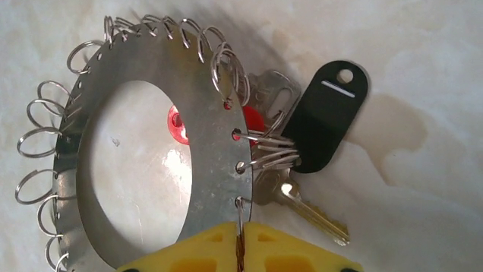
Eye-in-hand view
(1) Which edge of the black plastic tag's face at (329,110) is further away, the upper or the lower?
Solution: Upper.
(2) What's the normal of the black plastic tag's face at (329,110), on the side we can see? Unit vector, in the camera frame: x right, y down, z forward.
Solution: [-0.38, -0.12, -0.92]
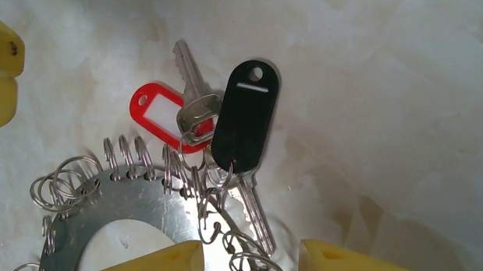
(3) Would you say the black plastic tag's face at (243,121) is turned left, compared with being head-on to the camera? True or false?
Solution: True.
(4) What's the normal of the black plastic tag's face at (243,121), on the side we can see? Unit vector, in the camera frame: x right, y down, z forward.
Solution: [-0.30, -0.10, -0.95]
